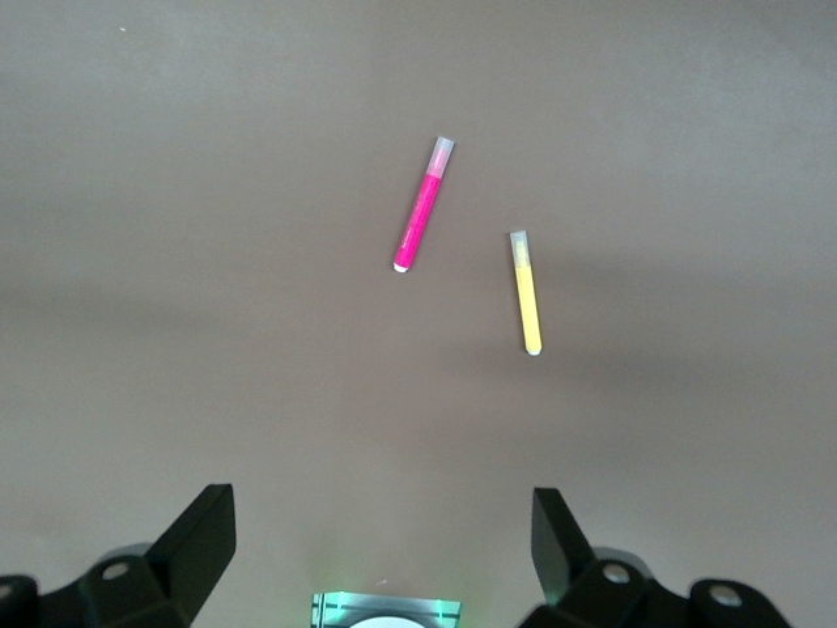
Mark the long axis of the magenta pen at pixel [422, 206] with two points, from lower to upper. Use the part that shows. [399, 272] and [447, 138]
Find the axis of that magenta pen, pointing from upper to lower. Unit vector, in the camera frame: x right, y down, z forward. x=-0.33, y=0.89, z=0.32
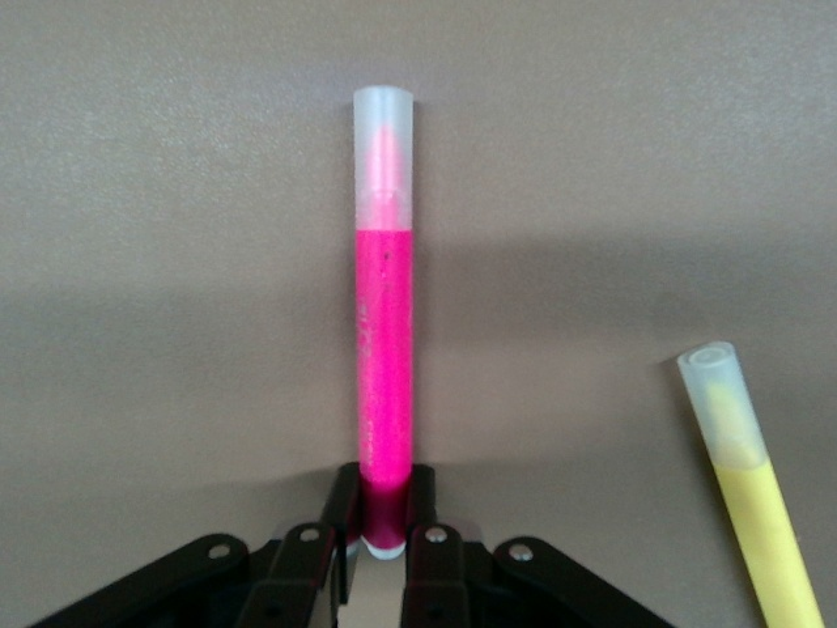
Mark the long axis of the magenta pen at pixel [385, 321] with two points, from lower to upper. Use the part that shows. [389, 558] and [381, 86]
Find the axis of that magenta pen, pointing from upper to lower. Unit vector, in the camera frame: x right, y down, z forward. x=0.01, y=0.99, z=0.15
